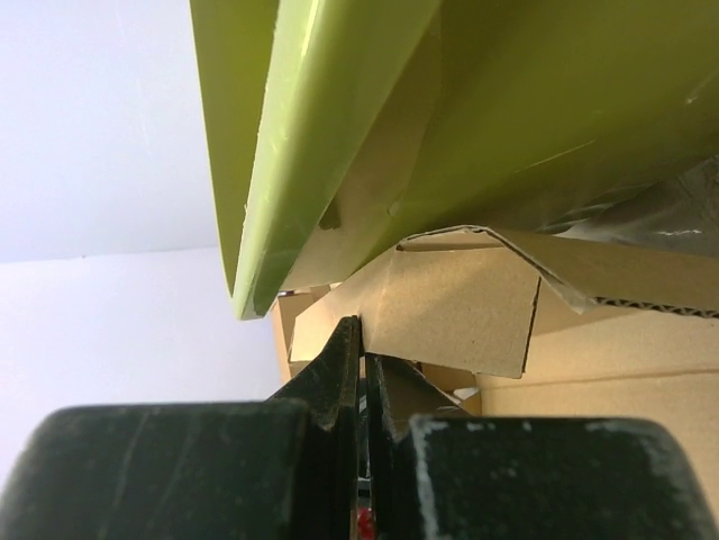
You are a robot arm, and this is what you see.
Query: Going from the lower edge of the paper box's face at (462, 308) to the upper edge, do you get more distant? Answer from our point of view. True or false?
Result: True.
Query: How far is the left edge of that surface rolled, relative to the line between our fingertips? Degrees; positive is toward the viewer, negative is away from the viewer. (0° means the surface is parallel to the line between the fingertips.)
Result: -16
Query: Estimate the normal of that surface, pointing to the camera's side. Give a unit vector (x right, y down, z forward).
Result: (-0.29, -0.32, -0.90)
